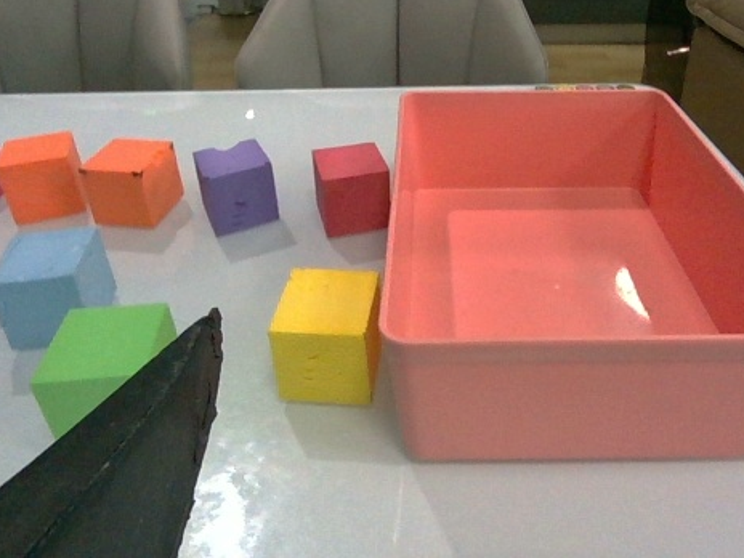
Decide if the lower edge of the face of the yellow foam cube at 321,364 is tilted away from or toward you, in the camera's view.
Away from me
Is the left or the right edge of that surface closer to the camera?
The right edge
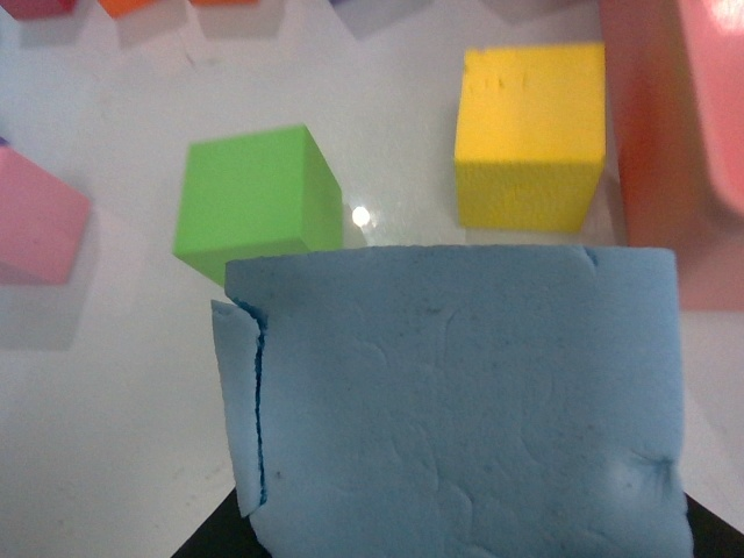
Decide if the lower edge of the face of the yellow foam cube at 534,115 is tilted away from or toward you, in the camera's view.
Toward me
